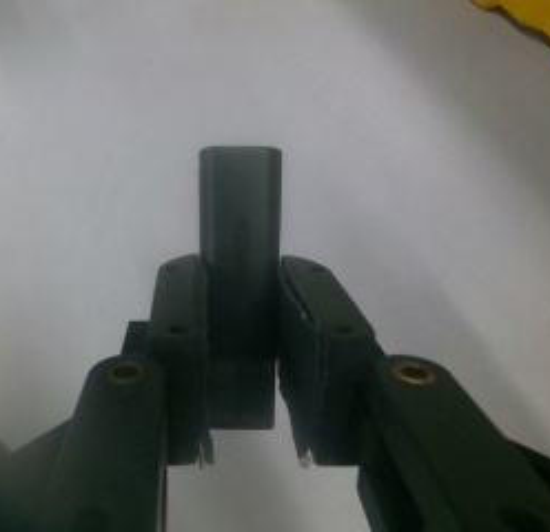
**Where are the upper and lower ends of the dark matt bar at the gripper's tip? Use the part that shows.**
[245, 146] and [242, 427]

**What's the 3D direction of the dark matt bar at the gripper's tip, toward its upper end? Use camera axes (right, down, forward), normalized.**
x=0.00, y=-1.00, z=0.10

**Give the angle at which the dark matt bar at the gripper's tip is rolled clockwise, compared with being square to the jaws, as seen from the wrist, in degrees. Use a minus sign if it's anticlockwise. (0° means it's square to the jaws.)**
1

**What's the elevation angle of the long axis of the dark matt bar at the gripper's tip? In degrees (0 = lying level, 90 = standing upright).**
20 degrees.

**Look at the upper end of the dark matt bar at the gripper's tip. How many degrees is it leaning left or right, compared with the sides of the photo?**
1 degree right.

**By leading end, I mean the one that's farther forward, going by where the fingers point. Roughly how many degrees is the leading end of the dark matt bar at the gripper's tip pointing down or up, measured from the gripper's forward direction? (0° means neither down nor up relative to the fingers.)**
67 degrees up.

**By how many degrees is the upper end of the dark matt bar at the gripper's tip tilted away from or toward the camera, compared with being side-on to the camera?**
3 degrees away.

